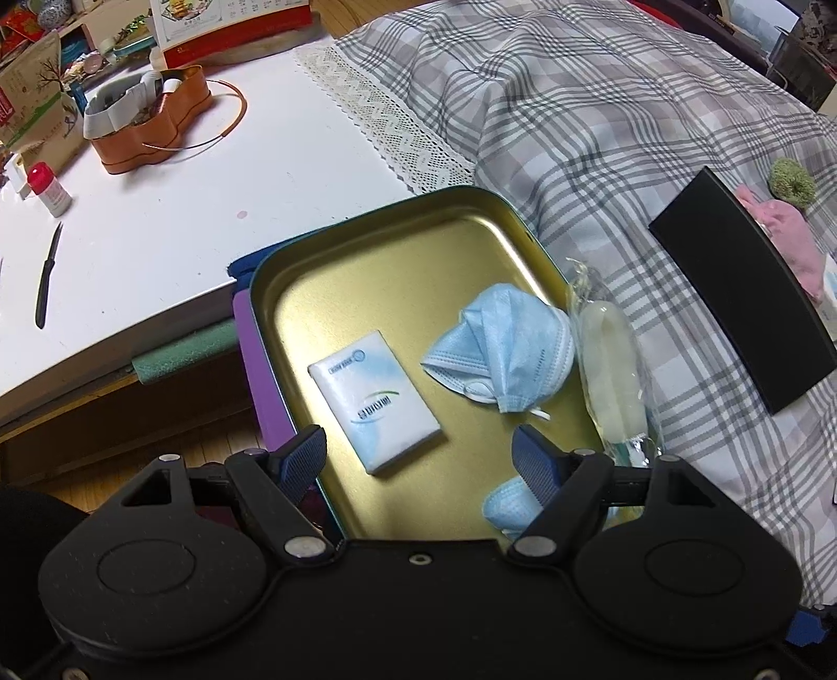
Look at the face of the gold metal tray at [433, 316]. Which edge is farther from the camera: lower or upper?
upper
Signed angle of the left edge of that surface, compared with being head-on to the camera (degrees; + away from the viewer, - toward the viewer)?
-5
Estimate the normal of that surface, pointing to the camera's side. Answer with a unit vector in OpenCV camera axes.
(0.05, -0.38, -0.92)
